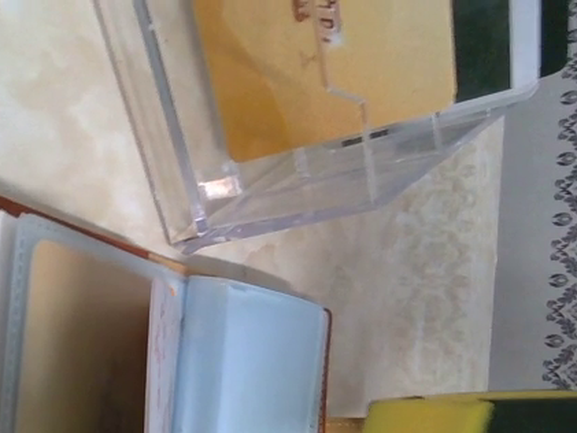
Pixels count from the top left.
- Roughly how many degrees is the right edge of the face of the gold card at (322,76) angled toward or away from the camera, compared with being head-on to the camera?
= 2 degrees toward the camera
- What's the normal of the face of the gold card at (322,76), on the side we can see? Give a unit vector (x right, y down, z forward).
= (-0.09, 0.26, -0.96)
